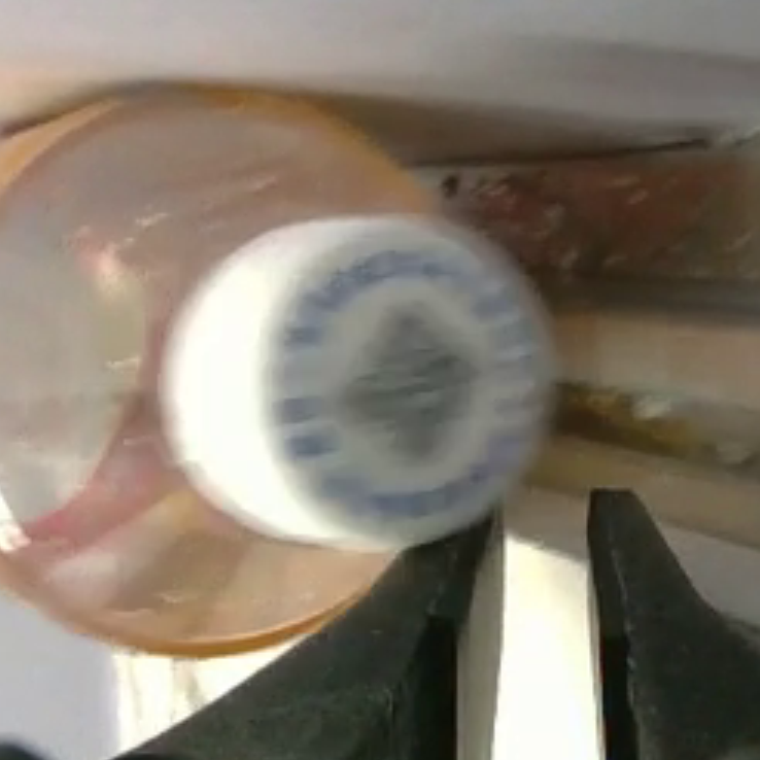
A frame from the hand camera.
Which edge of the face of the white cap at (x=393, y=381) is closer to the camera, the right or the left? The left edge.
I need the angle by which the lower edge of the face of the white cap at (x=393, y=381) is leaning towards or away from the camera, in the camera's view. Towards the camera by 1 deg.
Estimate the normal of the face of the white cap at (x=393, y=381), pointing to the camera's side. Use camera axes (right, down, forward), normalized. x=0.31, y=-0.01, z=-0.95
